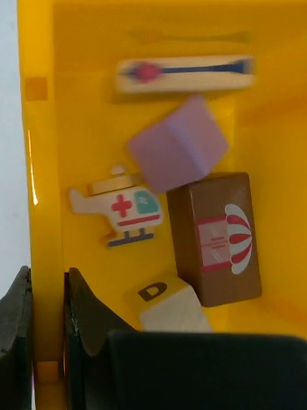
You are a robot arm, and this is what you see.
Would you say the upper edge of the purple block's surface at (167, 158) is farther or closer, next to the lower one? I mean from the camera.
Closer.
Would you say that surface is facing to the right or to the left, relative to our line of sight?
Left.
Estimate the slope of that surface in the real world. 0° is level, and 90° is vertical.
24°.
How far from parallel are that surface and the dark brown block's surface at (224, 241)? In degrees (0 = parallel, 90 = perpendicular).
44°.
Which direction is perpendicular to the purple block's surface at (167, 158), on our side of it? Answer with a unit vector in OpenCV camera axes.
[-0.34, 0.36, -0.87]
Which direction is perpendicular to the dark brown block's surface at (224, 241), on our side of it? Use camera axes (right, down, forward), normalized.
[0.34, 0.04, -0.94]
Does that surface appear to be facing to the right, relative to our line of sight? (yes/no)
Yes.
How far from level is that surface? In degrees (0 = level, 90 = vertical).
39°.
